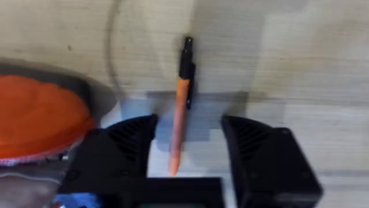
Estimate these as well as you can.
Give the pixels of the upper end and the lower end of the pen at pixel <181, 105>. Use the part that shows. <191, 37> and <171, 175>
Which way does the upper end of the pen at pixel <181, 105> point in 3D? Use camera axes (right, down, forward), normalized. (0.13, -0.90, -0.43)
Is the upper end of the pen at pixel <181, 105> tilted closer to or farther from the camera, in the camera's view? Closer
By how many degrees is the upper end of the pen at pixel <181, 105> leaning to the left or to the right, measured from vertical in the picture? Right by 8 deg
